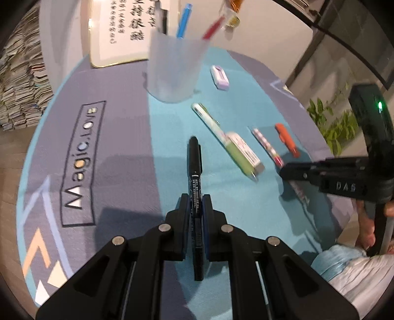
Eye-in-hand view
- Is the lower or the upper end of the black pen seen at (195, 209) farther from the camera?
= the upper end
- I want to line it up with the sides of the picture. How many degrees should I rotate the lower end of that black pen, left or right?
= turn it 2° left
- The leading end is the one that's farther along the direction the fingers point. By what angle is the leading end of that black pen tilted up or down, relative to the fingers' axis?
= 41° up
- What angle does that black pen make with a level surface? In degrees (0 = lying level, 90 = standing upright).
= 3°
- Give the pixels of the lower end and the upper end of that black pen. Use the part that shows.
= (198, 280) and (193, 136)
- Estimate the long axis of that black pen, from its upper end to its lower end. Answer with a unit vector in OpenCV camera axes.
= [0.03, 0.83, -0.55]
